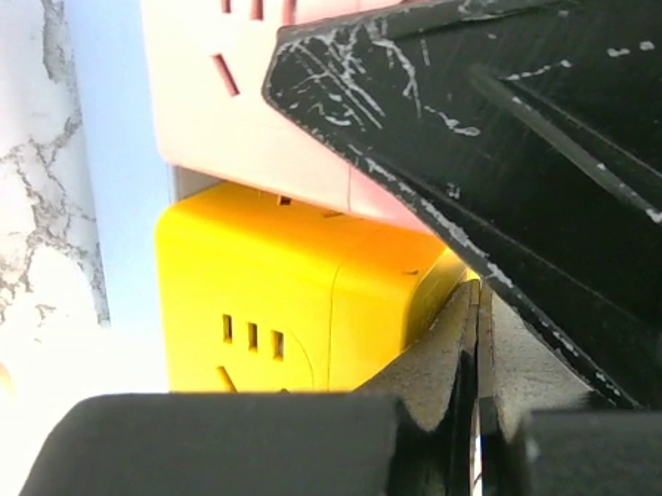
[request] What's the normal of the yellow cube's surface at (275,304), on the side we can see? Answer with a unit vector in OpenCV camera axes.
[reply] [-0.52, 0.38, -0.76]
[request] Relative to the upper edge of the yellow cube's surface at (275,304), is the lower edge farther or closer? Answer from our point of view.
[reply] farther
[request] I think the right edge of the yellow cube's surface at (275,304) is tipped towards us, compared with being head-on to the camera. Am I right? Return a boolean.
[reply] true
